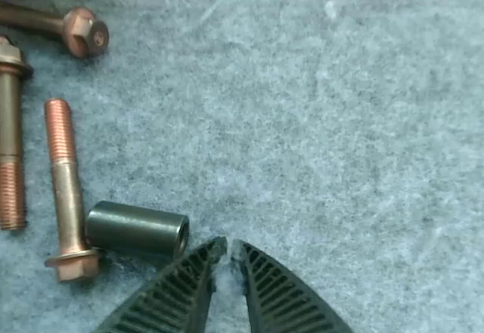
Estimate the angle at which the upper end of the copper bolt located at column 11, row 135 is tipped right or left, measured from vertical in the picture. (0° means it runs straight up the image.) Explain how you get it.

Ends: upper column 13, row 37; lower column 11, row 230
Result: right by 1°

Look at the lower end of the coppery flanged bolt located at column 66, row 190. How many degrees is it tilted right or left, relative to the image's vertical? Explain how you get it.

Ends: lower column 76, row 280; upper column 57, row 98
Result: right by 6°

